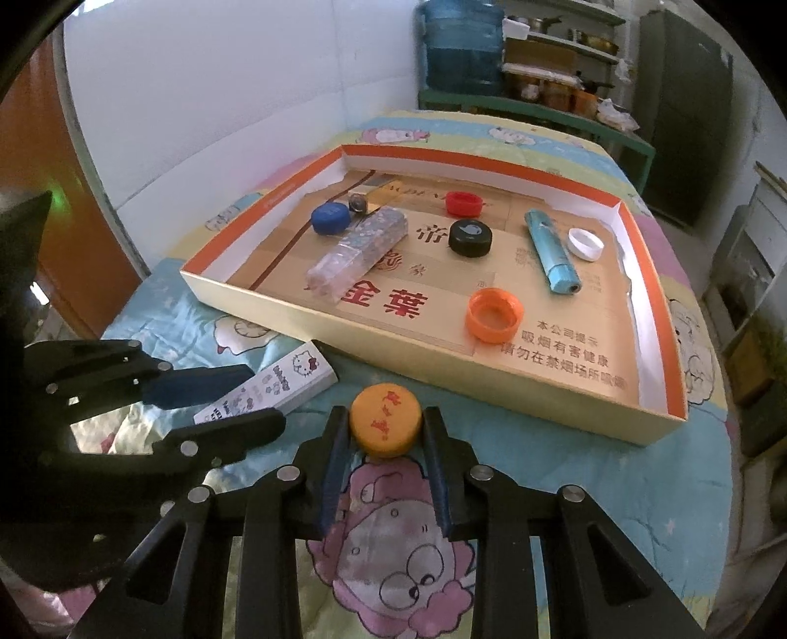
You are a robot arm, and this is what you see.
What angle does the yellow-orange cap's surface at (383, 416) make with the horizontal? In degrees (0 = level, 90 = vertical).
3°
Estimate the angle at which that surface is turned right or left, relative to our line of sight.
left by 5°
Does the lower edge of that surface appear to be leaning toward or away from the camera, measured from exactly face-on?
toward
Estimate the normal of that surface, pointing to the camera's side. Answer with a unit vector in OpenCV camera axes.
(-0.05, -0.61, -0.79)
